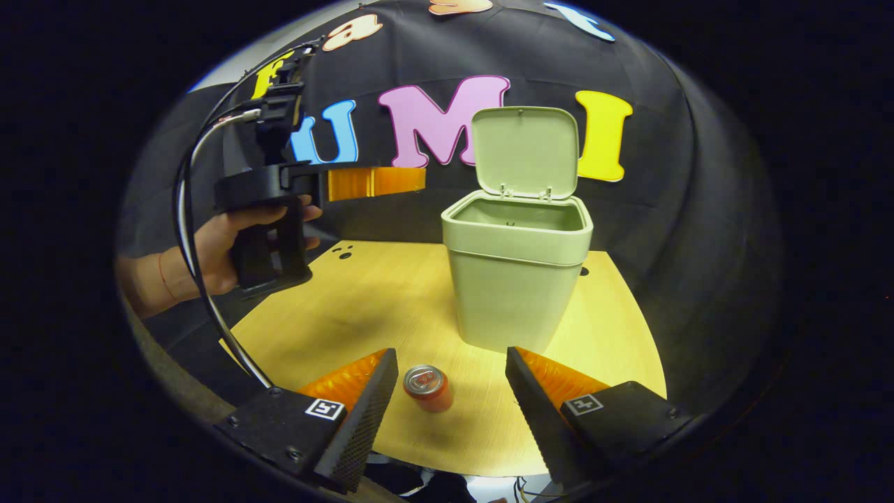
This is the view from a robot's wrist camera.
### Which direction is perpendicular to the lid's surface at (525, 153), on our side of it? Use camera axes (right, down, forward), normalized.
[-0.47, 0.53, -0.71]

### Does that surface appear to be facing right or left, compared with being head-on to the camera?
Left.

